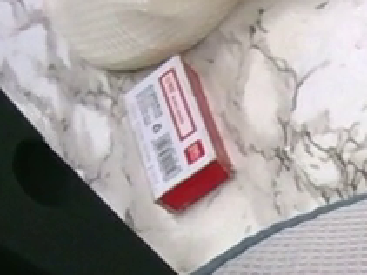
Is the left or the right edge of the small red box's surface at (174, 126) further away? left
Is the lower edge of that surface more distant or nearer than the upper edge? nearer
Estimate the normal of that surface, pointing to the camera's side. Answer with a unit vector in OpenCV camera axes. x=-0.59, y=-0.47, z=-0.65
